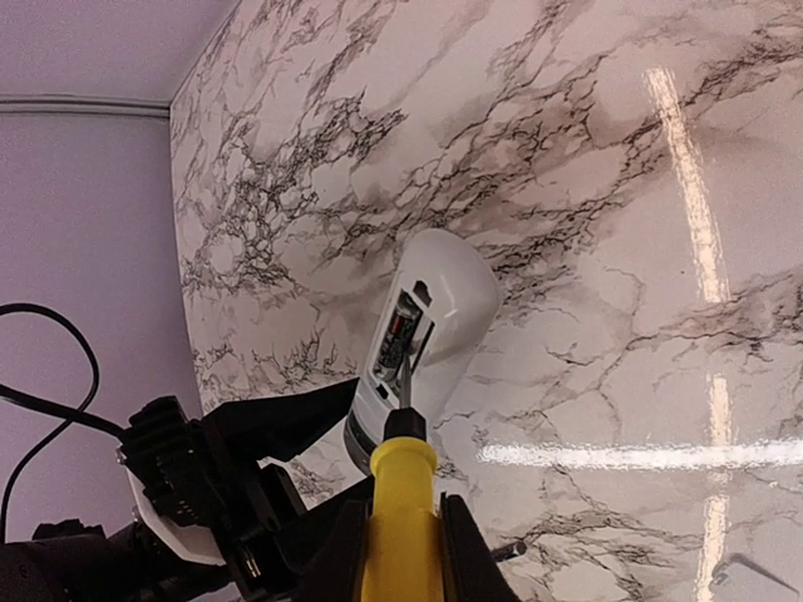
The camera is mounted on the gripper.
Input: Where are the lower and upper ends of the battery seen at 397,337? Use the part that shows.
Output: 382,380 and 413,294
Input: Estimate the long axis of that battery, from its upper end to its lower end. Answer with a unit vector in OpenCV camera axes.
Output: (-0.29, 0.83, 0.48)
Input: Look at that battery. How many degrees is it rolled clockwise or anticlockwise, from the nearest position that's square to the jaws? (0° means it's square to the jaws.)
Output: clockwise by 16 degrees
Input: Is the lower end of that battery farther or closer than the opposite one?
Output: farther
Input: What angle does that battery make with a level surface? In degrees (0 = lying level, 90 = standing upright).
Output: 4 degrees
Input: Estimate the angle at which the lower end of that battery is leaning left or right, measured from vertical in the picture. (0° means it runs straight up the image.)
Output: left by 20 degrees
